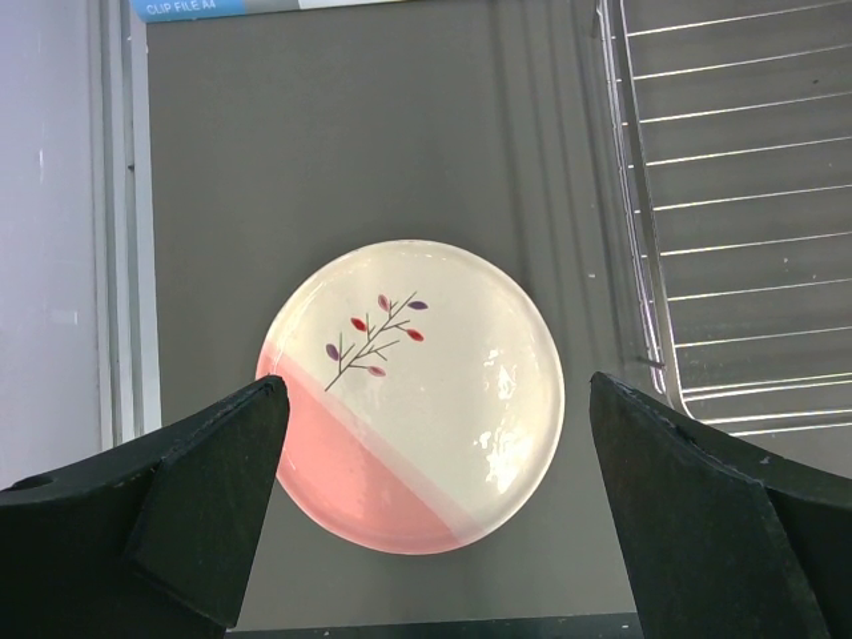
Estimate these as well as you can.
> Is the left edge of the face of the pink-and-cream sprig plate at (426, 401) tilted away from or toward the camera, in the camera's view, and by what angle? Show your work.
Normal (right, down, forward): x=-0.10, y=-0.08, z=-0.99
Result: 6 degrees away from the camera
